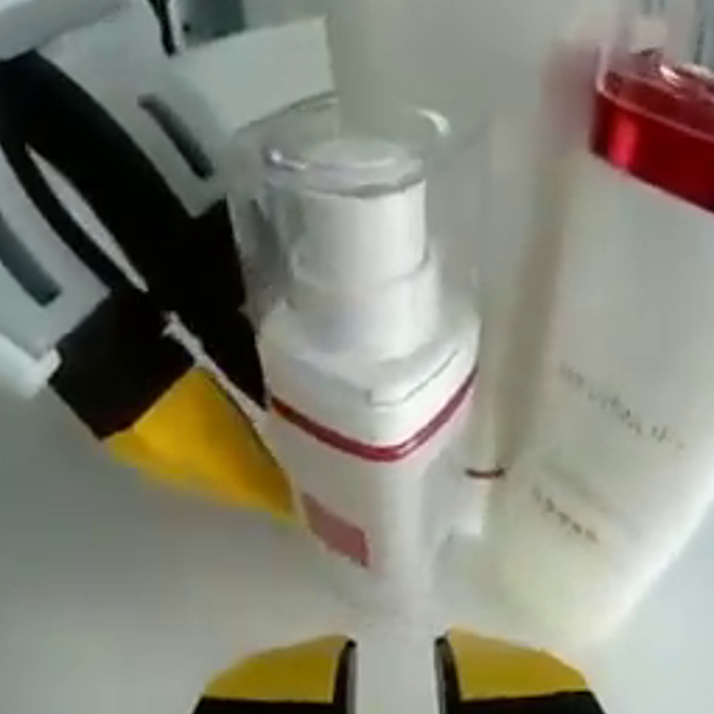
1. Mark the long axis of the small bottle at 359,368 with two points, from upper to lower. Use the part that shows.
327,133 and 394,603
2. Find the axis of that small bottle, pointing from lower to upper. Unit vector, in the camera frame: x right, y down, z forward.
x=-0.12, y=-0.86, z=-0.50
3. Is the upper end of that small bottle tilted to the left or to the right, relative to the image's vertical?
left
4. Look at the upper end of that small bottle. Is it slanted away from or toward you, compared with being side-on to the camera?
toward
